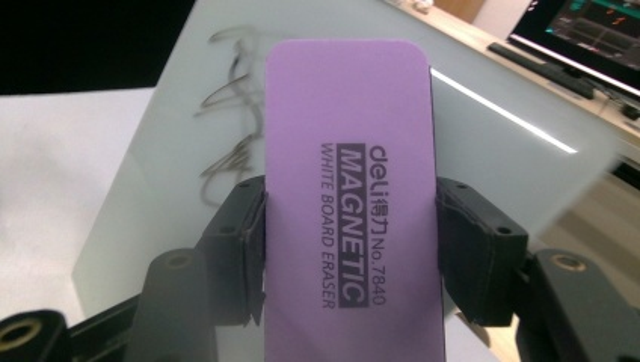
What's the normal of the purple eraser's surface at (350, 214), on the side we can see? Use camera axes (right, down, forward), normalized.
(-0.04, -0.08, -1.00)
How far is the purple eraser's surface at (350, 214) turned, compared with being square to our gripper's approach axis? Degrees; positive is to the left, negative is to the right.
3
